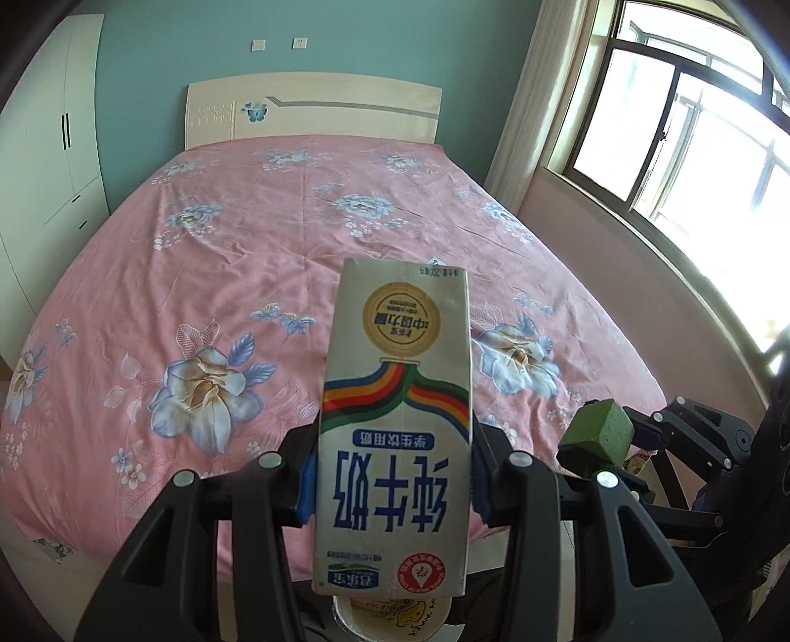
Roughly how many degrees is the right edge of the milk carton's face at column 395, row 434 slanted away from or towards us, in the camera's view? 5 degrees away from us
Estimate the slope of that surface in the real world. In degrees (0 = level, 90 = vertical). 21 degrees
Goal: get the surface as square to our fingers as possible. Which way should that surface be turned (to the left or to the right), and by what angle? Turn it 6 degrees to the left
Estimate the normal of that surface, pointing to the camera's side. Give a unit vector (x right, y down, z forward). (0.09, -0.41, -0.91)
